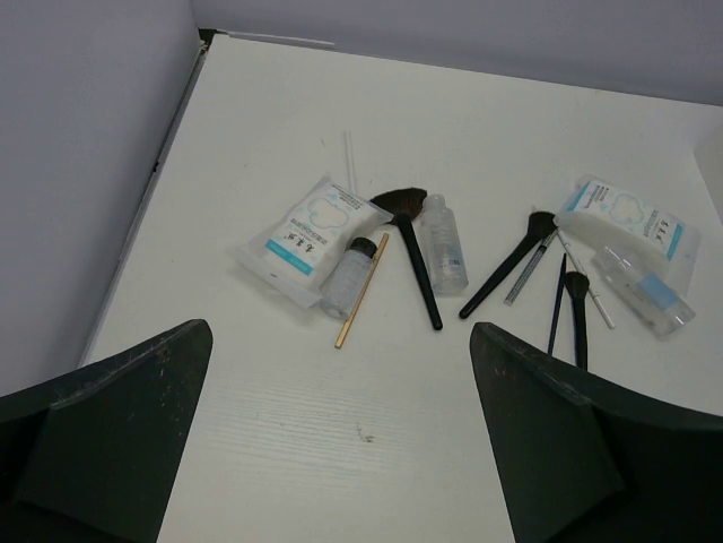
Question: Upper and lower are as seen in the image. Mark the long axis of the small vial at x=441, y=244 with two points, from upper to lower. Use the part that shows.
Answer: x=431, y=195 and x=451, y=294

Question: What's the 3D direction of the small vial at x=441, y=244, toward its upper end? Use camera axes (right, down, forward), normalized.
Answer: (-0.08, -0.87, 0.49)

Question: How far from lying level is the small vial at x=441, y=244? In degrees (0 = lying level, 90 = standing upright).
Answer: 2 degrees

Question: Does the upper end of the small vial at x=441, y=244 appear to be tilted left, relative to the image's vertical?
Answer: yes

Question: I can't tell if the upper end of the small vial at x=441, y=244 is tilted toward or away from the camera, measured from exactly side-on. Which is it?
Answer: away

